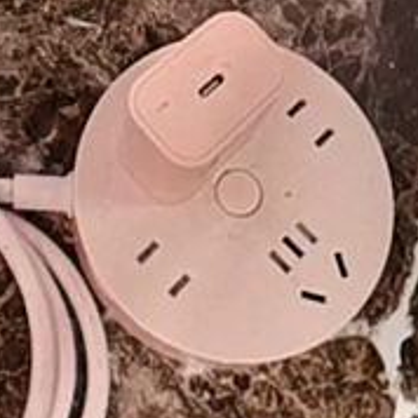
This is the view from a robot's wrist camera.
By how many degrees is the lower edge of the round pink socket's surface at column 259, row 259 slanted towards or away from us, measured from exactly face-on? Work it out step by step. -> Normal (right, down, forward): [0.17, -0.22, -0.96]
Result: 10 degrees towards us.
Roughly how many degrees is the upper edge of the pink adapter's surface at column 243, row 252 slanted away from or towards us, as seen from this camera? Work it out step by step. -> Normal (right, down, forward): [0.17, -0.22, -0.96]
Result: 10 degrees away from us.
